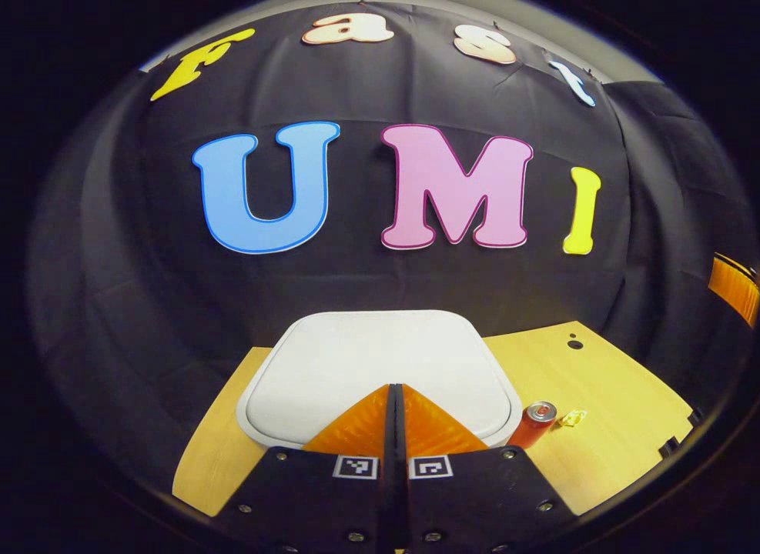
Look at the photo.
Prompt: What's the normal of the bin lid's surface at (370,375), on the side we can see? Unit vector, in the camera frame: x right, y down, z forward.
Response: (-0.02, -0.95, -0.32)

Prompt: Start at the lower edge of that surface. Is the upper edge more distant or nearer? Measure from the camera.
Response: more distant

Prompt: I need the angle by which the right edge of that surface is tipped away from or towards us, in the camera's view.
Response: 4 degrees towards

